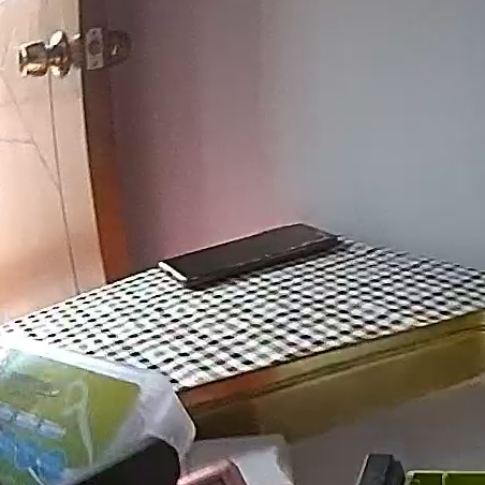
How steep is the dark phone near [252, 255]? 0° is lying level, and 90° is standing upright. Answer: 1°
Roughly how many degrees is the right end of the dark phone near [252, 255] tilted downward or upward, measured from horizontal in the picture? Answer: Upward by 15°
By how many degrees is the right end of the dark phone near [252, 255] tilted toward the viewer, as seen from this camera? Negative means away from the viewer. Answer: -24
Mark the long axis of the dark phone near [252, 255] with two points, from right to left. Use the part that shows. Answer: [341, 231] and [163, 280]
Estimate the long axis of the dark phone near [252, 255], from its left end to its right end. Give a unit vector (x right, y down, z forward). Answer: [0.89, -0.22, 0.39]
